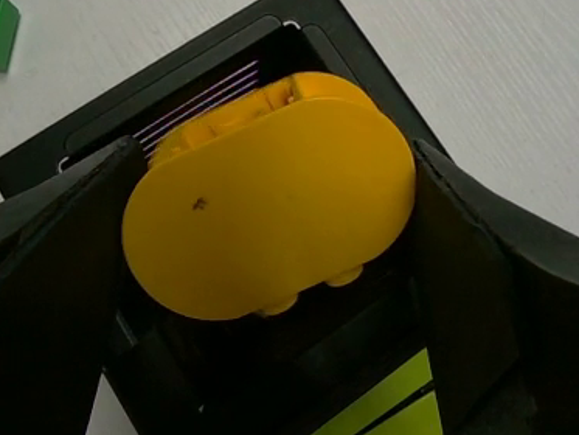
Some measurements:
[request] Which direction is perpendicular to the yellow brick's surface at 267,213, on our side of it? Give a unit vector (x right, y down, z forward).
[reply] x=0.15, y=0.43, z=-0.89
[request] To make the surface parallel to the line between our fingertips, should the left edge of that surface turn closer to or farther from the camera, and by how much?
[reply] turn it 9 degrees farther from the camera
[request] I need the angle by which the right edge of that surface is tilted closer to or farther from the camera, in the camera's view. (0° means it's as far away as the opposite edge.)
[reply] 7 degrees farther from the camera
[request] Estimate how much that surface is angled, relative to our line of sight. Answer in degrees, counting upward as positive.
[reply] -25
